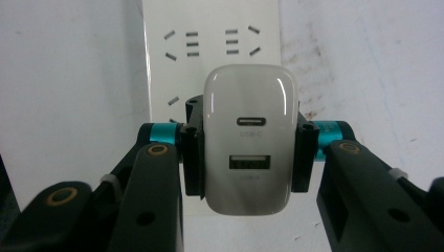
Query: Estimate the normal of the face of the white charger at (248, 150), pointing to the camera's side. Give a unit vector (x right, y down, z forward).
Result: [-0.04, 0.17, -0.98]
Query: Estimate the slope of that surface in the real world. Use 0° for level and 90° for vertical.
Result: 8°
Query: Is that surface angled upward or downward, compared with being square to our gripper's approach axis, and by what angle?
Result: 8° up
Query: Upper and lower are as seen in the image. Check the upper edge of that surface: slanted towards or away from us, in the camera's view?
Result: towards
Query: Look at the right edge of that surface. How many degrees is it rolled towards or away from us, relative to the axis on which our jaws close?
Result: 2° towards
